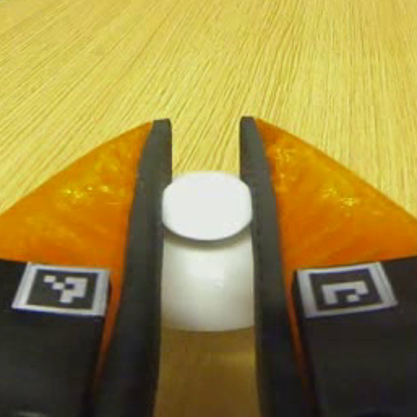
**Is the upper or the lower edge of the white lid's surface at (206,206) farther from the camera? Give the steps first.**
Normal (right, down, forward): x=-0.04, y=-0.61, z=-0.79
Result: Upper

